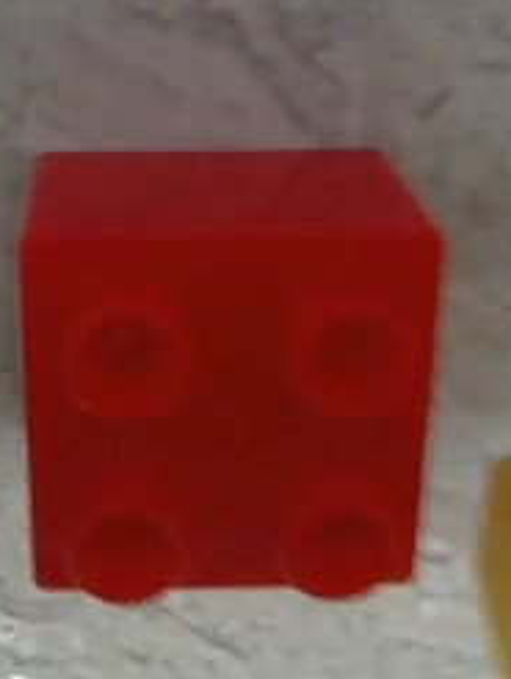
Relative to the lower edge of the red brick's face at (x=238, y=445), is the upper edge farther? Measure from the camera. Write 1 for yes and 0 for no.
0
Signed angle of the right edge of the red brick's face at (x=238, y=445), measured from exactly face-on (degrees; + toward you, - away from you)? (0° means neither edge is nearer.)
-7
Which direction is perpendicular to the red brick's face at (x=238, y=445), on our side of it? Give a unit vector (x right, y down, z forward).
[0.12, 0.46, -0.88]
